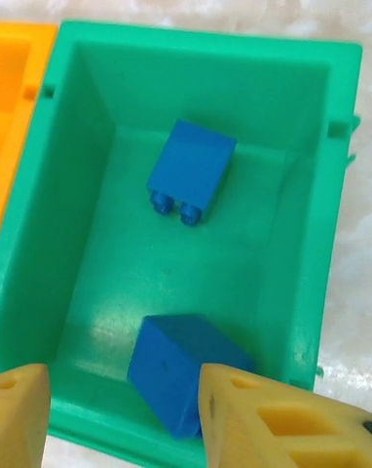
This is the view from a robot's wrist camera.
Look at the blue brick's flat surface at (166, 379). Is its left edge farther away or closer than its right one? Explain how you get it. Normal (right, down, forward): x=-0.72, y=-0.25, z=-0.65
Result: Farther away.
